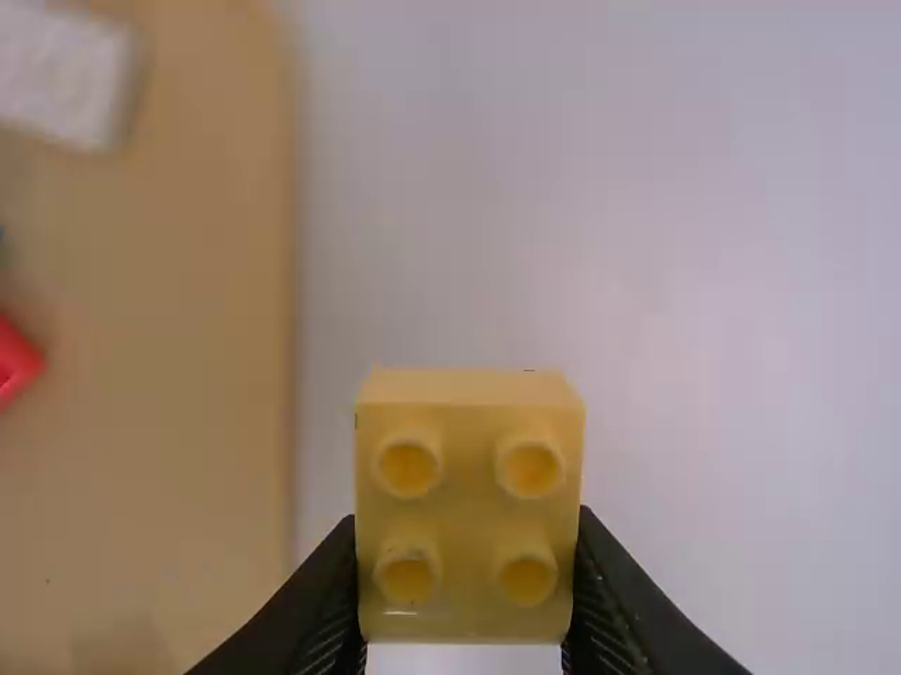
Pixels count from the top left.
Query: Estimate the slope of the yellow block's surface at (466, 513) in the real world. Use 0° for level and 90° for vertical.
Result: 7°
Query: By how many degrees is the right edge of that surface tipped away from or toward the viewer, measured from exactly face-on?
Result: 2° away
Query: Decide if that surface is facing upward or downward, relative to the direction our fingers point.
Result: up
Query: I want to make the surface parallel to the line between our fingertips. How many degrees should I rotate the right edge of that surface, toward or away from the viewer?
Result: turn it 1° toward the viewer
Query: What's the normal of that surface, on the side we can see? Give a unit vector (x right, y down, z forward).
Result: x=0.00, y=0.04, z=-1.00
